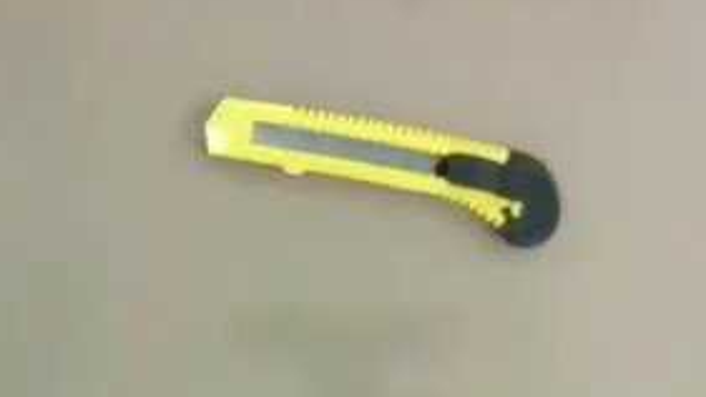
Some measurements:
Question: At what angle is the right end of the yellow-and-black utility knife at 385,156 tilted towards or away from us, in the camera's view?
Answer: 12° away from us

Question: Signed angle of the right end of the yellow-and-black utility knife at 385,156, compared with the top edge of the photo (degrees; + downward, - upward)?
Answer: 13

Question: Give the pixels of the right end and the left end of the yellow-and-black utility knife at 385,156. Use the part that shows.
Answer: 562,200 and 205,121

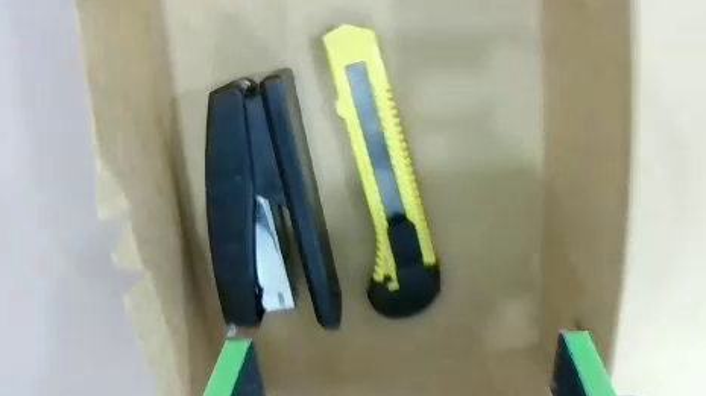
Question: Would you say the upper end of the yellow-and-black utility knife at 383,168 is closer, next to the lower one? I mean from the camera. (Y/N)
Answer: Y

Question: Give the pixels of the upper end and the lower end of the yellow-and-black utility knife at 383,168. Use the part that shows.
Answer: 347,23 and 420,314

